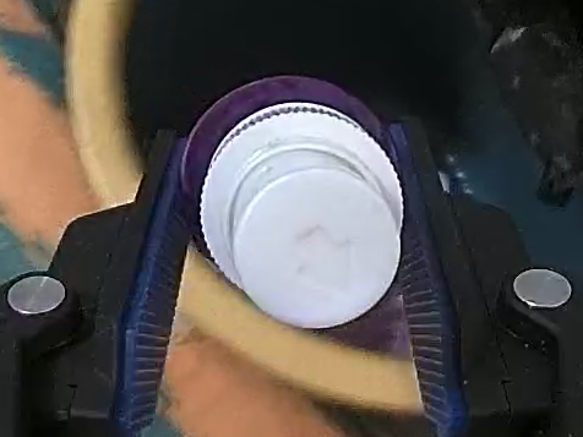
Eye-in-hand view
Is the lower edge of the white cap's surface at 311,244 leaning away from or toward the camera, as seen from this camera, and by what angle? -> 13° away
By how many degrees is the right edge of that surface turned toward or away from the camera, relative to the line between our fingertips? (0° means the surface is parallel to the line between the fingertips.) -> 0°
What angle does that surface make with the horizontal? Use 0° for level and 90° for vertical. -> 27°
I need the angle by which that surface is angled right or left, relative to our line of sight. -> 3° right
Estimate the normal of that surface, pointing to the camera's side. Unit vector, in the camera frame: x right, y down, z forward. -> x=0.02, y=0.20, z=-0.98
